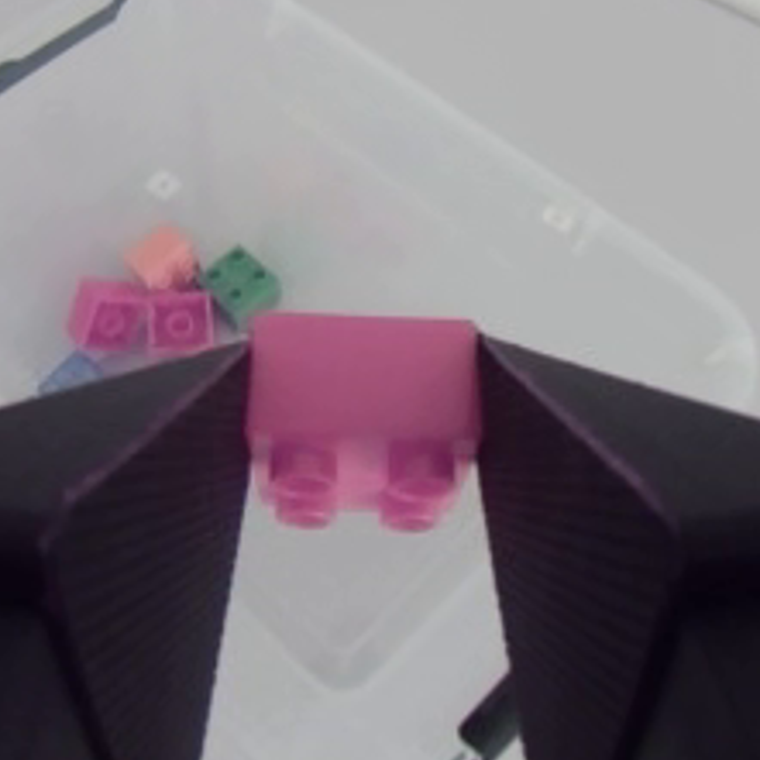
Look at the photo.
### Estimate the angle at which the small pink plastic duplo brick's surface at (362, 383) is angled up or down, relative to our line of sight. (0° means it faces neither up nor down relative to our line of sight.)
up by 14 degrees

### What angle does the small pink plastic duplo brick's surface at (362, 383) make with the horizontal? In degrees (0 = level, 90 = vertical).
7 degrees

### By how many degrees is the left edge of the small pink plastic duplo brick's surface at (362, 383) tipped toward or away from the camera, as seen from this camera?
toward the camera by 2 degrees

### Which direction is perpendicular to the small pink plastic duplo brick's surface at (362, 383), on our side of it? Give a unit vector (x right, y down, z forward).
x=0.05, y=-0.25, z=-0.97

